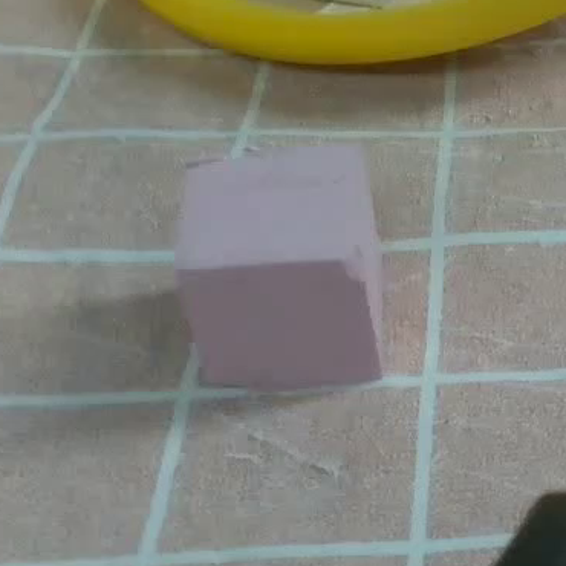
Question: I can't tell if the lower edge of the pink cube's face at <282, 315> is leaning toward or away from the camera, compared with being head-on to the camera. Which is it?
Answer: Away

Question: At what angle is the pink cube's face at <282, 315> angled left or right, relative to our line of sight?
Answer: 9° left

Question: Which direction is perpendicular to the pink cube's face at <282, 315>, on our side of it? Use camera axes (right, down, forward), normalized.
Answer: (-0.11, 0.70, -0.71)

